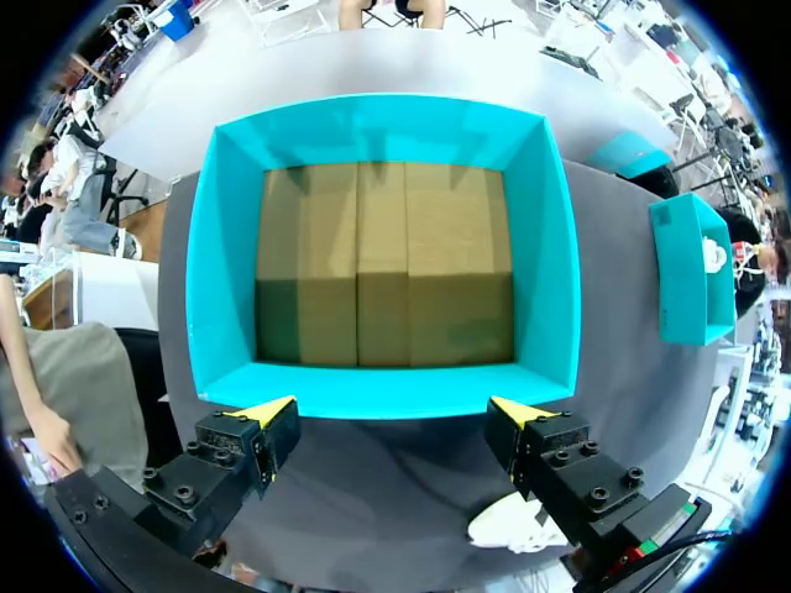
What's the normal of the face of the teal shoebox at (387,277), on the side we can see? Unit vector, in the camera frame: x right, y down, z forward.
[0.02, -0.02, -1.00]
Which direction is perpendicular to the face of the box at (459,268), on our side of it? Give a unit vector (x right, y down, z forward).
[0.01, -0.02, -1.00]
